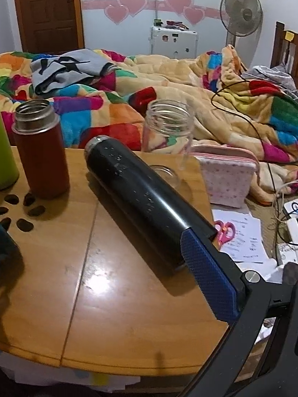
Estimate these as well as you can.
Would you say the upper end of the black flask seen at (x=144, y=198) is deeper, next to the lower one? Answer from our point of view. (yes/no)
Yes
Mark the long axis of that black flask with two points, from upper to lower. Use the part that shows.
(x=92, y=139) and (x=194, y=257)
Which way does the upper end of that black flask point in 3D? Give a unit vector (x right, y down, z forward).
[-0.59, -0.66, 0.47]
